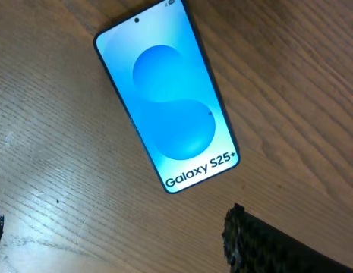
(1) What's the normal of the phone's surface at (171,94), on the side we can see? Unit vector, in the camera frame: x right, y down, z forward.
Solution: x=0.29, y=0.31, z=-0.91
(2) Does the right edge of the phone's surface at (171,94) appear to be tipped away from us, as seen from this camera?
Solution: Yes.
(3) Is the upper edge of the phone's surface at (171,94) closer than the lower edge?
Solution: Yes.
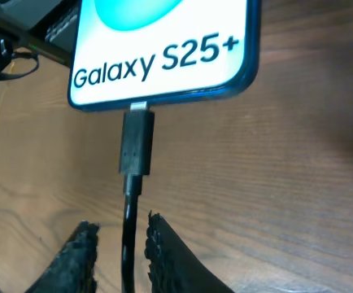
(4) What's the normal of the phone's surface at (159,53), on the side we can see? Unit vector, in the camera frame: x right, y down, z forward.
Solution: x=-0.41, y=-0.14, z=-0.90
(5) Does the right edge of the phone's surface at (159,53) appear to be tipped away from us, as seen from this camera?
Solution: No.
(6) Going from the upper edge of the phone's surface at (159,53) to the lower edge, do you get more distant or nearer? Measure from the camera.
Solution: Nearer.
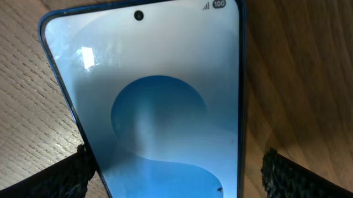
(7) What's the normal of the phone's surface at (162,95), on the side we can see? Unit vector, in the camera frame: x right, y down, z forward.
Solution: x=0.04, y=0.41, z=-0.91
